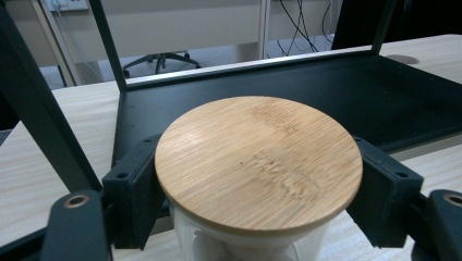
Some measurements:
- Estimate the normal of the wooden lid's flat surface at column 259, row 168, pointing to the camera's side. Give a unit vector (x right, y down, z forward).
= x=-0.04, y=-0.81, z=-0.59
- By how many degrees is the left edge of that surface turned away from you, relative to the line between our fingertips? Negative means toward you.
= 2
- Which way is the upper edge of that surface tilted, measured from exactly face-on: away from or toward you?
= away
